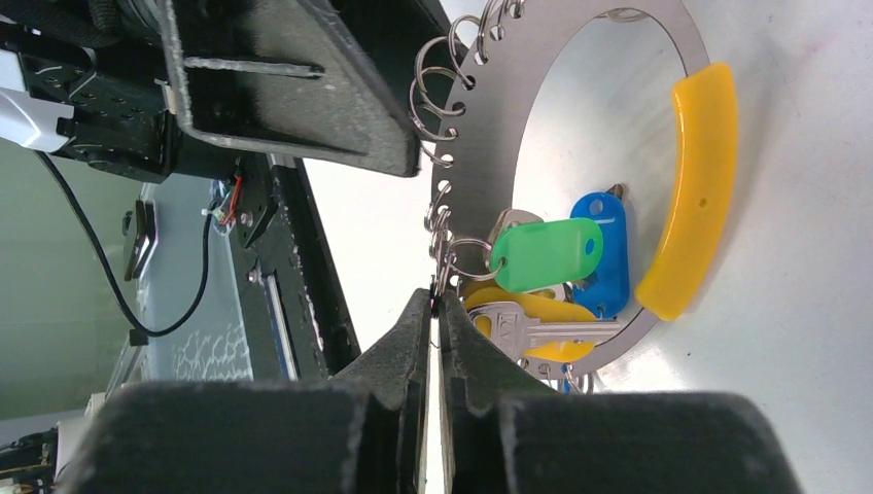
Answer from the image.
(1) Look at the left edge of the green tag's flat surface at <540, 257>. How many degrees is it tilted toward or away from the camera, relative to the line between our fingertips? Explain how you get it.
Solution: Normal (right, down, forward): [0.33, 0.14, -0.93]
Line between the fingertips: [1.00, 0.00, 0.00]
Result: Toward by 19 degrees
